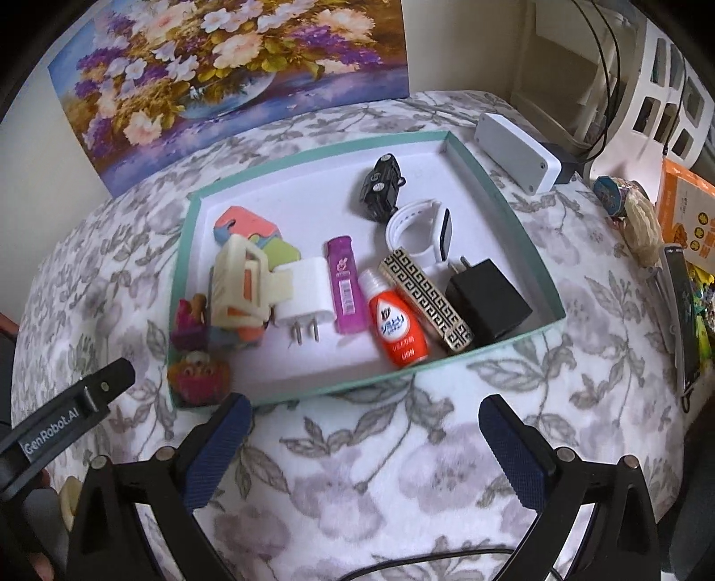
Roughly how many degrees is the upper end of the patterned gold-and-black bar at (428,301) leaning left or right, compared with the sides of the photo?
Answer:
Left by 40 degrees
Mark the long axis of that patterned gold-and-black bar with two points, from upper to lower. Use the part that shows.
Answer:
(388,254) and (465,348)
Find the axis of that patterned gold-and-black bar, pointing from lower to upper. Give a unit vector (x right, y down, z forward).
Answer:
x=-0.62, y=-0.76, z=0.20
